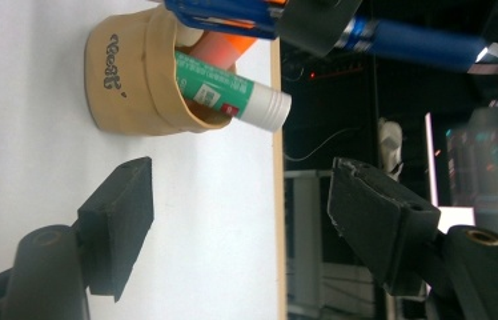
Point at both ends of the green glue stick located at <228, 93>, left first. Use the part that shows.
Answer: <170, 70> and <286, 116>
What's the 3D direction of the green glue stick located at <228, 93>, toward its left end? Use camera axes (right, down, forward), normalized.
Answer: (-0.92, -0.34, -0.21)
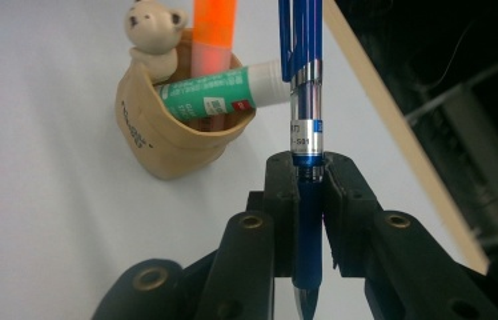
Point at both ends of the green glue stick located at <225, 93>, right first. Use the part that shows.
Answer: <287, 81> and <159, 105>
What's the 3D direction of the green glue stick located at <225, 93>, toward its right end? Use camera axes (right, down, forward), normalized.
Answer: (0.95, -0.14, -0.29)
